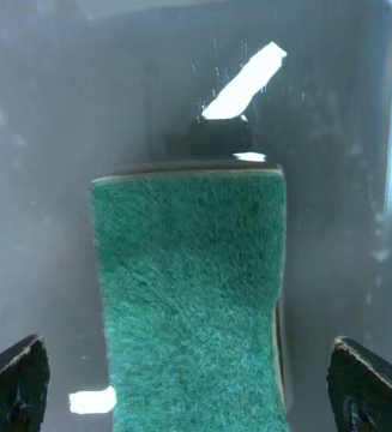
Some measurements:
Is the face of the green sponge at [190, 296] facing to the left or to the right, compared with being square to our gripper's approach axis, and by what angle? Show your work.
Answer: Normal (right, down, forward): x=0.01, y=0.14, z=-0.99
Fingers: x=-0.01, y=-0.42, z=0.91
Result: 0 degrees.
